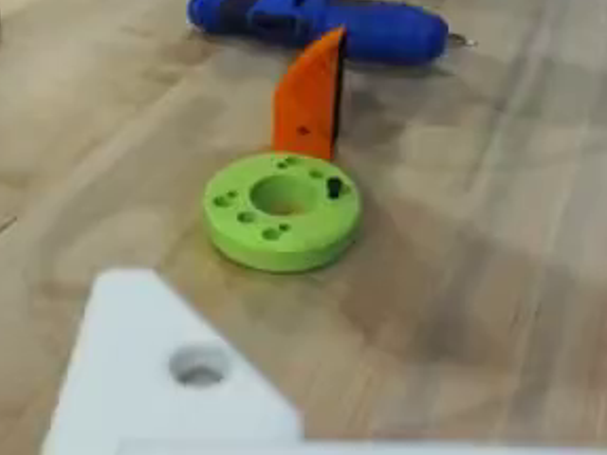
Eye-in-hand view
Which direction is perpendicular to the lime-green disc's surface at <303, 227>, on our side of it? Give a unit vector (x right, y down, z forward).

(0.05, -0.75, -0.65)

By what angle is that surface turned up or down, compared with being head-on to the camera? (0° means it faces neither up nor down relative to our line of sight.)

49 degrees up

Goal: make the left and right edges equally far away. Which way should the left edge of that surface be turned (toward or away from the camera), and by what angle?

turn it 4 degrees away from the camera

